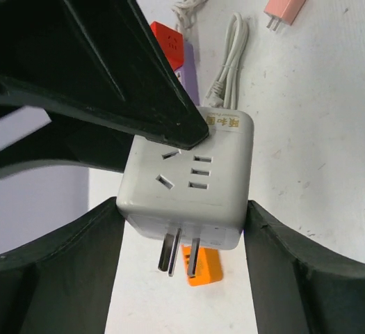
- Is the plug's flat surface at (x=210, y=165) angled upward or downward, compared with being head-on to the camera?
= up
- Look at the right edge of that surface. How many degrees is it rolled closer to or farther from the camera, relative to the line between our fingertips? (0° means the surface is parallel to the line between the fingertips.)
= 2 degrees closer
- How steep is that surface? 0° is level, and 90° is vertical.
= 45 degrees
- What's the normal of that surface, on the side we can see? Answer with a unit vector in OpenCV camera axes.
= [-0.08, -0.45, -0.89]
